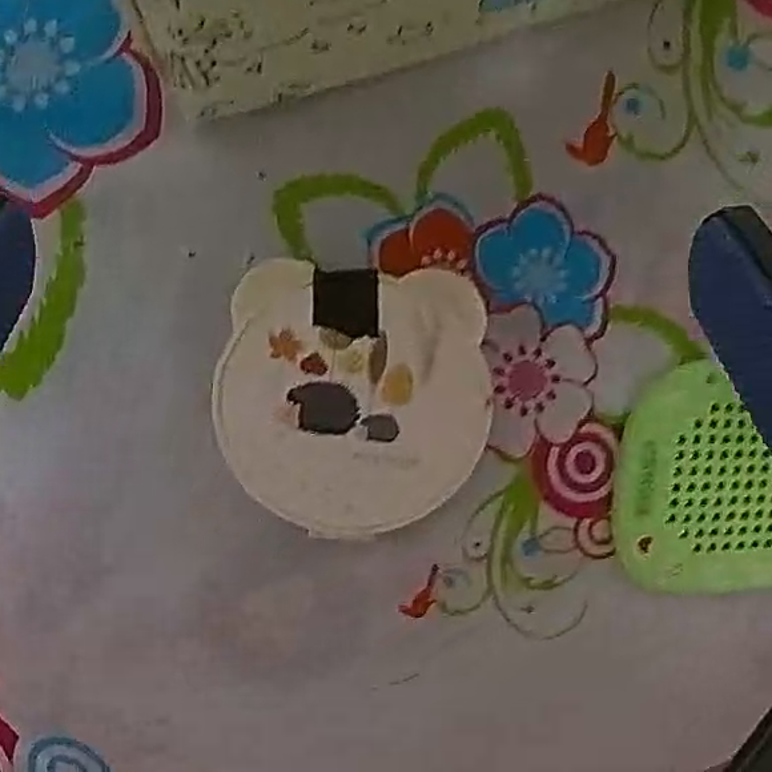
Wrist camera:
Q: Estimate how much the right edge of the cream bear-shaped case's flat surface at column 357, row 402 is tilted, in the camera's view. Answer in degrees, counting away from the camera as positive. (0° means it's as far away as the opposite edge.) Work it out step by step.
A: Normal (right, down, forward): (0.06, 0.03, -1.00)
Result: 1
